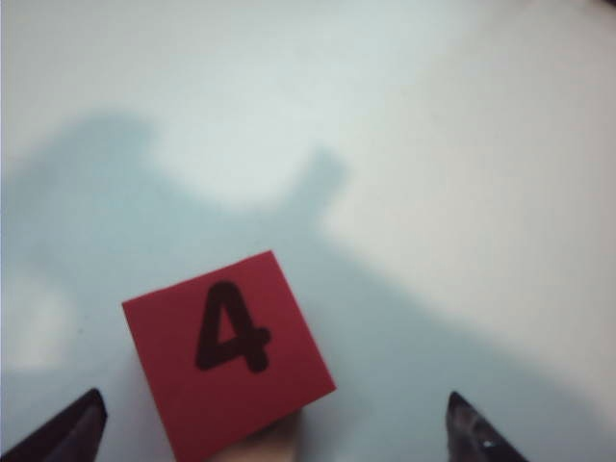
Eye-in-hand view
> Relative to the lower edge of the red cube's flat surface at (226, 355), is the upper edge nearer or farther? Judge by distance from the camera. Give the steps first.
Normal (right, down, forward): x=0.22, y=-0.43, z=-0.87
Result: farther
